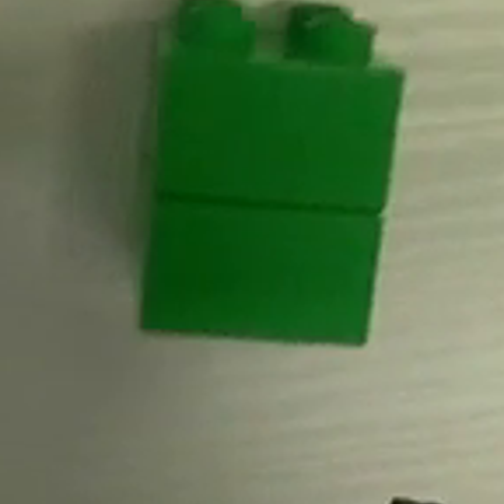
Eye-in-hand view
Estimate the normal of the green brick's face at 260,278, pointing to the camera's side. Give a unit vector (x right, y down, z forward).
(0.11, 0.29, -0.95)
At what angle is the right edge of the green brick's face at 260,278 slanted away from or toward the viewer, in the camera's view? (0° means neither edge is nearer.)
7 deg away.
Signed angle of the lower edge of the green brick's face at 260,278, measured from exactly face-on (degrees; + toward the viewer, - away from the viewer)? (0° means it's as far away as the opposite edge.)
-18
